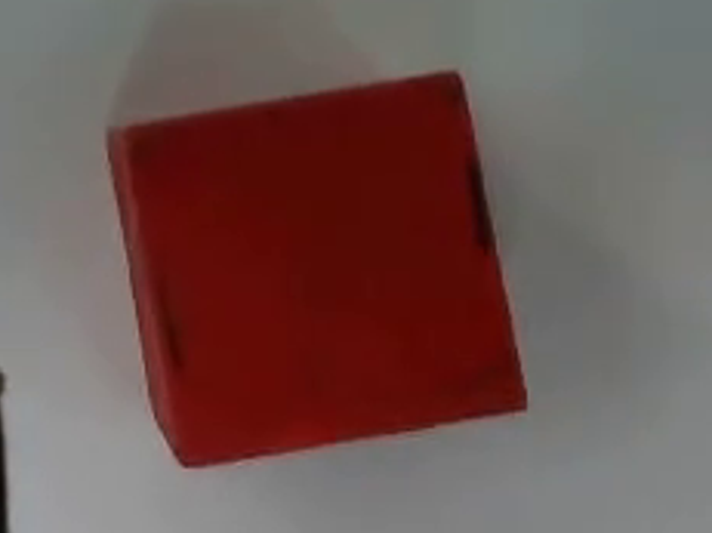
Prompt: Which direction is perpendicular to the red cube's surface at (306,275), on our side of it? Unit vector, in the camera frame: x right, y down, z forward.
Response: [0.16, 0.05, -0.99]

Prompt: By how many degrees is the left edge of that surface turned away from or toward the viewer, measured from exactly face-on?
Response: 8 degrees toward.

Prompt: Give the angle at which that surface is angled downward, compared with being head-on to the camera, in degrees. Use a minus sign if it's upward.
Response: 3

